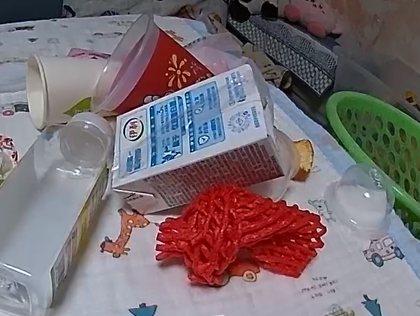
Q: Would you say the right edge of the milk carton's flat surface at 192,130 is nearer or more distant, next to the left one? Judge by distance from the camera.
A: nearer
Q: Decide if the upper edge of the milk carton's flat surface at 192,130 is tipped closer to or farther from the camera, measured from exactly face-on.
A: farther
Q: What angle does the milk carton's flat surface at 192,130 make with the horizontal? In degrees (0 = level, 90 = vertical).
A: 40°
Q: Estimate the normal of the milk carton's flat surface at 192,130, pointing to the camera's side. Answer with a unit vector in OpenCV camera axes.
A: x=-0.40, y=-0.55, z=-0.73
